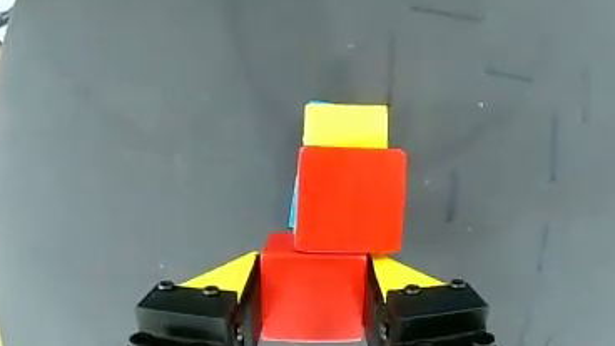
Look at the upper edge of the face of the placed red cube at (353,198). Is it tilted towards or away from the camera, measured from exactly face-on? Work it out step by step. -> Normal (right, down, forward): (-0.02, 0.08, -1.00)
Result: towards the camera
